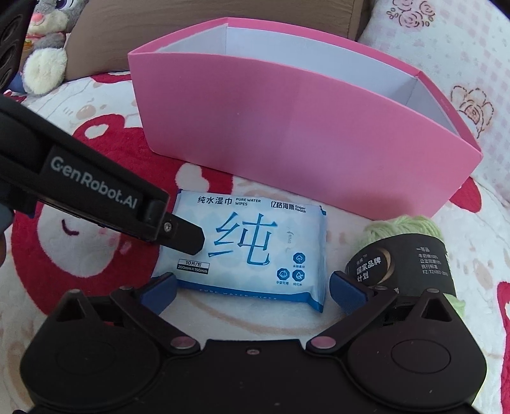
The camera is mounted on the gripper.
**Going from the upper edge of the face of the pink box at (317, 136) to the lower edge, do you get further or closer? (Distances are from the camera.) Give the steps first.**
Normal (right, down, forward): x=-0.31, y=0.76, z=-0.58
Result: Further.

